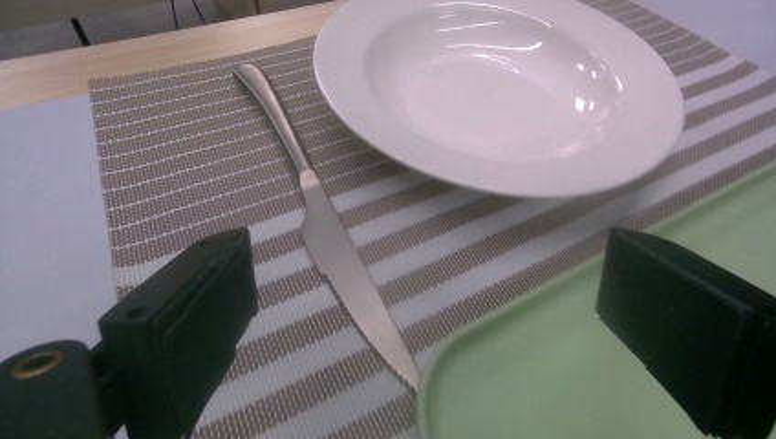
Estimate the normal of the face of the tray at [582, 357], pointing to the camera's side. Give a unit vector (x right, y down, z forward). [0.08, -0.56, -0.83]
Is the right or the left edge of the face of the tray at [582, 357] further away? The right edge
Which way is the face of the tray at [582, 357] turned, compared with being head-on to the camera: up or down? Up
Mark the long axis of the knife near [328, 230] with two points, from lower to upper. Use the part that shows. [403, 393] and [251, 61]
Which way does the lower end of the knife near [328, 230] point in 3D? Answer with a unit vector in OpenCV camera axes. [0.43, 0.77, -0.48]
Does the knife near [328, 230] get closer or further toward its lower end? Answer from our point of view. Closer
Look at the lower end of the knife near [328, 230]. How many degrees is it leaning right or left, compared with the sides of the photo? 25° right
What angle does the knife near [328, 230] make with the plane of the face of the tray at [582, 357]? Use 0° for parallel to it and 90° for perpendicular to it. 0°
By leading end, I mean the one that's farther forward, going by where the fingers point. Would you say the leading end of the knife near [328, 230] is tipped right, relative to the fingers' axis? Nope
